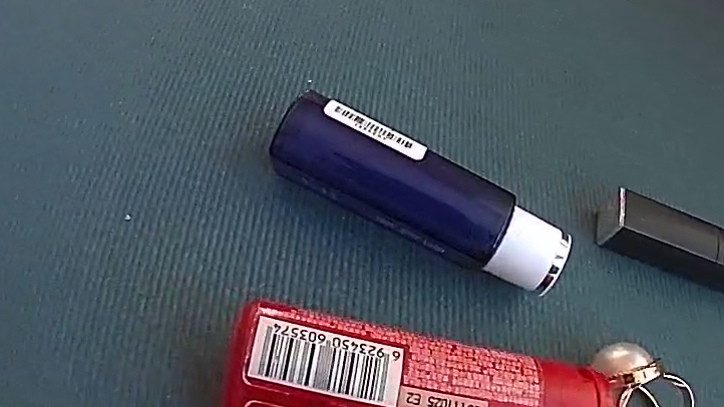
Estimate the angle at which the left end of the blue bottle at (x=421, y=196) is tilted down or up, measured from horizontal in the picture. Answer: up by 27°
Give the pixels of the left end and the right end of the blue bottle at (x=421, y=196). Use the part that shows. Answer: (x=280, y=124) and (x=562, y=269)
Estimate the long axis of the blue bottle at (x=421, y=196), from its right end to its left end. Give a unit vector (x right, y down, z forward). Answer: [-0.89, -0.45, 0.01]
